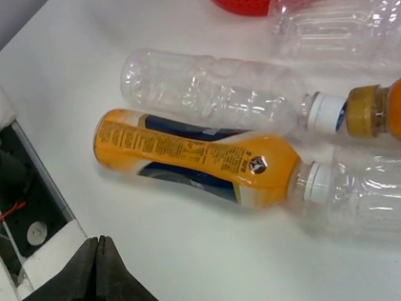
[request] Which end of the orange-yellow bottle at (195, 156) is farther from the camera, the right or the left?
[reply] Left.
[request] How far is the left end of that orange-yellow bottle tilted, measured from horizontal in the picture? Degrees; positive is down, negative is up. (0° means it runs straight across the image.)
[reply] -14
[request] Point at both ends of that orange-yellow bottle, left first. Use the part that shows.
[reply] (96, 131) and (303, 184)
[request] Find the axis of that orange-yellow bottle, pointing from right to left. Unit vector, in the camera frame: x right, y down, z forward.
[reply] [-0.89, -0.23, 0.39]
